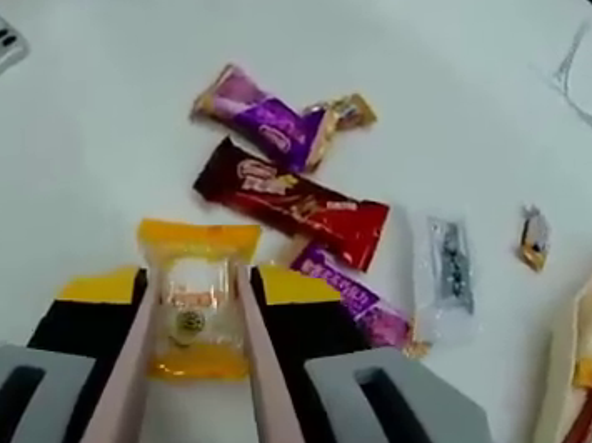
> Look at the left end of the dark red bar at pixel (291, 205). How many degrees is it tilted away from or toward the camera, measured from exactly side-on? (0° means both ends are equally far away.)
2° away from the camera.
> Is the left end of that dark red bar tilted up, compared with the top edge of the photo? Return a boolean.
True
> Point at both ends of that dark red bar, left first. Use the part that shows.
(204, 164) and (380, 243)
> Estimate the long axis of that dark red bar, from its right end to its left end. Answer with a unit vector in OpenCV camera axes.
(-0.90, -0.43, 0.01)
